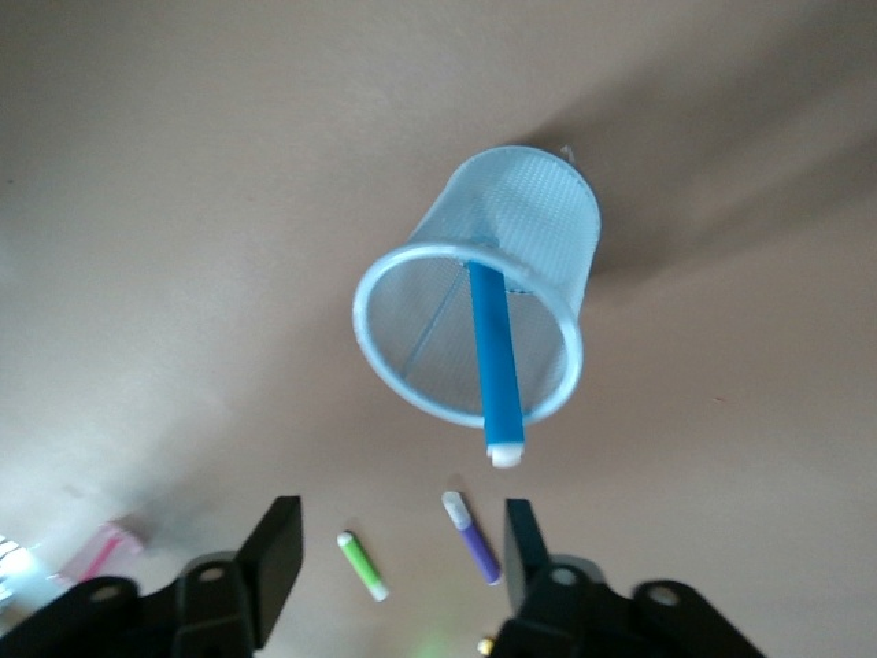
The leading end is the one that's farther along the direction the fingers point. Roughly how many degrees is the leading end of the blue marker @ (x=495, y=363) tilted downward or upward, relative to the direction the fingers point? upward by 63°
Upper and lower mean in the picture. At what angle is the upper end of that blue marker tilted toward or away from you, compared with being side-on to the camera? away from me by 17°
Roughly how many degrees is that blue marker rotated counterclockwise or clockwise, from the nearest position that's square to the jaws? counterclockwise by 4°
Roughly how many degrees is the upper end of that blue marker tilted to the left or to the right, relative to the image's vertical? to the left by 6°
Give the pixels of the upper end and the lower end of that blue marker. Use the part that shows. (x=484, y=260) and (x=507, y=467)
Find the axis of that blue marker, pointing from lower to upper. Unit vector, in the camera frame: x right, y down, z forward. (-0.07, -0.93, 0.35)
